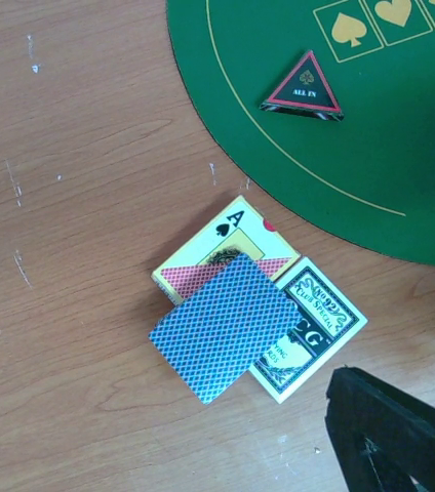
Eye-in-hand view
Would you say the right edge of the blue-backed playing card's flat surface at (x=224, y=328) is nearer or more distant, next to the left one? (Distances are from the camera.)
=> more distant
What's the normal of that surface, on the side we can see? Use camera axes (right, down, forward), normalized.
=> (0.13, -0.18, -0.98)
